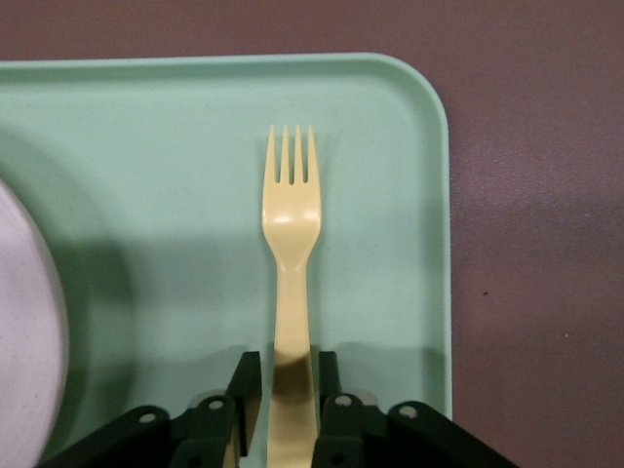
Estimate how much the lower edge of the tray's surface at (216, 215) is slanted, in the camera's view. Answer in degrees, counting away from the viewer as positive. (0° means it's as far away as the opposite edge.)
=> -2
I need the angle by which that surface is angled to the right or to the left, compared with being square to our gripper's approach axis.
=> 1° to the left
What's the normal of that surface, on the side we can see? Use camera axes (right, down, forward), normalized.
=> [-0.02, 0.01, -1.00]
